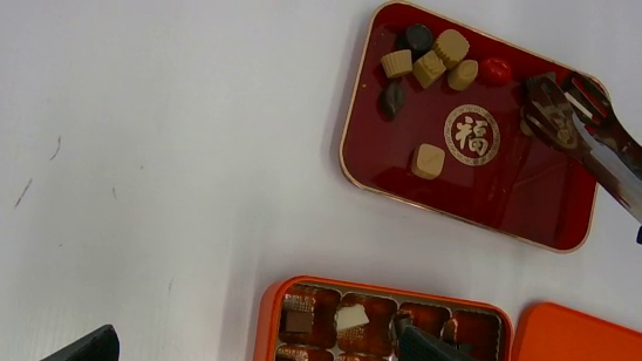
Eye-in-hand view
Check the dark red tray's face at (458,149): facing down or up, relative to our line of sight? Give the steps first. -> Normal (right, down, forward): (0.29, -0.29, -0.91)
Result: up
